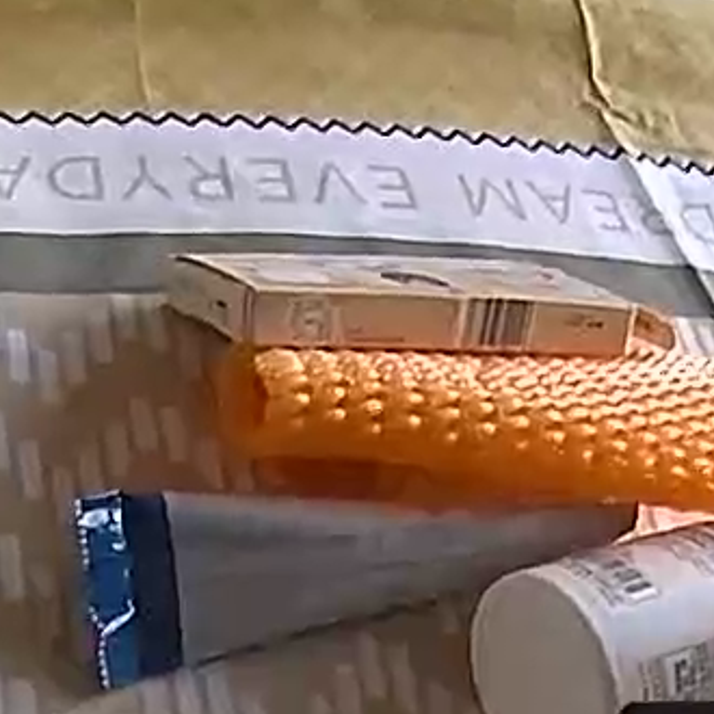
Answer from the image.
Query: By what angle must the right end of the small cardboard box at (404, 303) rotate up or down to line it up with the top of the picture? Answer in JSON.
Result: {"turn": "up", "degrees": 2}
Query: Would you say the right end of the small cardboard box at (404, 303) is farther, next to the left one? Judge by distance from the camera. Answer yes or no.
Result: yes
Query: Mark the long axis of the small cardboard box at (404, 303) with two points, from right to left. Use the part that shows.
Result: (641, 320) and (167, 299)
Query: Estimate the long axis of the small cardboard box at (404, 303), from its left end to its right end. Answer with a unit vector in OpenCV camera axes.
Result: (0.92, 0.01, 0.40)
